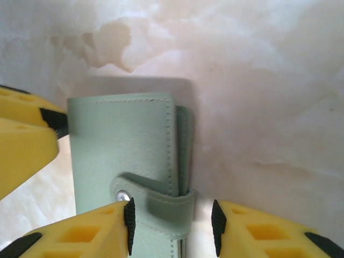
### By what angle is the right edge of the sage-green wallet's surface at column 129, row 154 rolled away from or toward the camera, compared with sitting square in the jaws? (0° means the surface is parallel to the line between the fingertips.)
toward the camera by 26 degrees

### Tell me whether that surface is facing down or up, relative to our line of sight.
down

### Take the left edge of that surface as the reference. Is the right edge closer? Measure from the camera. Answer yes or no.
yes

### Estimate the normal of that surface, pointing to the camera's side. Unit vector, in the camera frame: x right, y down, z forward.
x=-0.44, y=0.13, z=-0.89

